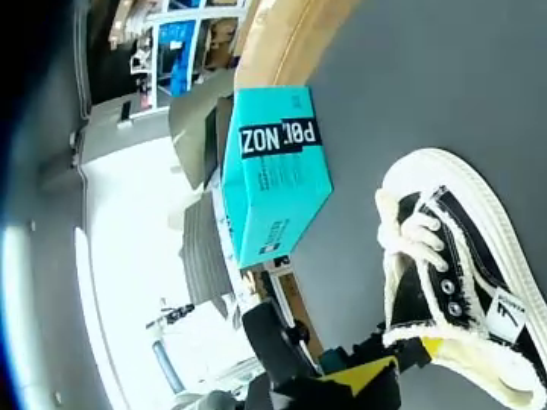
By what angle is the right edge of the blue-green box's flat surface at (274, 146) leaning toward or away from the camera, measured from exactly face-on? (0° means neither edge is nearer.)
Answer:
14 degrees away.
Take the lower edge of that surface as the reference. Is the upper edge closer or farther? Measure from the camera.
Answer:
Farther.
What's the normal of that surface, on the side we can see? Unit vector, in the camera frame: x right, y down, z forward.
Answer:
x=0.18, y=-0.40, z=-0.90
